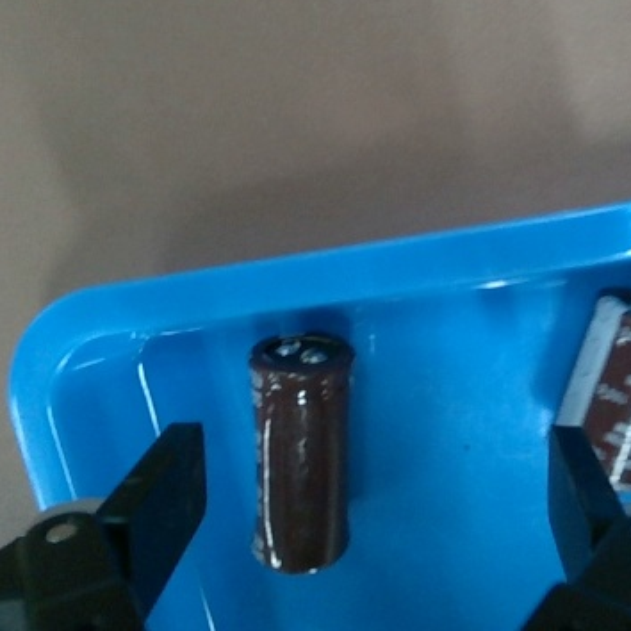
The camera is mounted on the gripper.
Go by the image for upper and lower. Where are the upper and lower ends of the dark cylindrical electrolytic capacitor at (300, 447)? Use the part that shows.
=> (300, 334) and (300, 572)
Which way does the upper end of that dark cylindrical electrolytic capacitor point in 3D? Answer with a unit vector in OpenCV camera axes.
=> [0.00, -0.94, -0.35]
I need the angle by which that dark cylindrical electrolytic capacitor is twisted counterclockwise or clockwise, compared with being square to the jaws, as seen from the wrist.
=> 3° clockwise.
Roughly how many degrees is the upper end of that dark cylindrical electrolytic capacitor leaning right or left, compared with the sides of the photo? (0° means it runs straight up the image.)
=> 0°.
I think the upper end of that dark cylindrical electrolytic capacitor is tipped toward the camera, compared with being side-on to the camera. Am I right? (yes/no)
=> Yes.
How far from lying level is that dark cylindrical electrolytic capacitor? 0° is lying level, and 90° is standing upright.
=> 0°.
